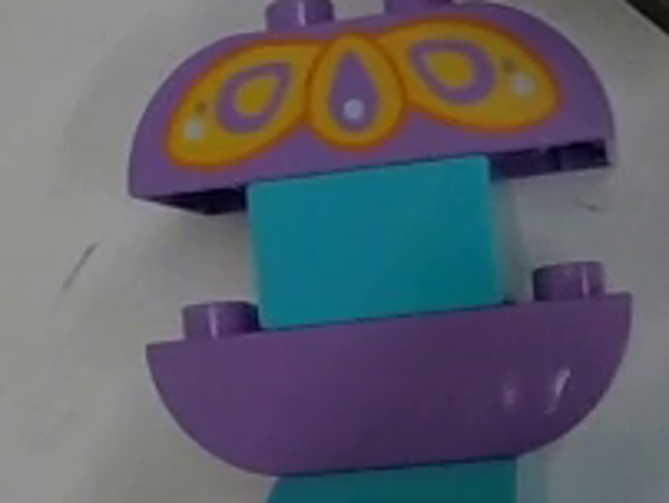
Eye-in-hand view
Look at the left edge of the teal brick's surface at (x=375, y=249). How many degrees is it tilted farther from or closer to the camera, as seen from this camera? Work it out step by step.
Normal (right, down, forward): (-0.23, -0.03, -0.97)
Result: 12 degrees farther
